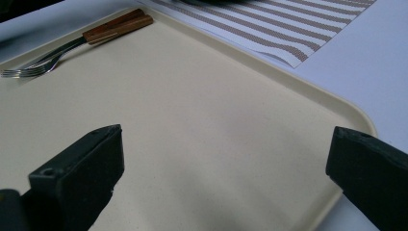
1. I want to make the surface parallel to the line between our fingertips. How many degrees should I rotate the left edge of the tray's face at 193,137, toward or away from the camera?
Turn it 10 degrees toward the camera
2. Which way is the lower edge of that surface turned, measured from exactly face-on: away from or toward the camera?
Toward the camera
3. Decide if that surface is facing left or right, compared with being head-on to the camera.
Left
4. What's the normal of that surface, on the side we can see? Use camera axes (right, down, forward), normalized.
[-0.16, -0.62, -0.77]
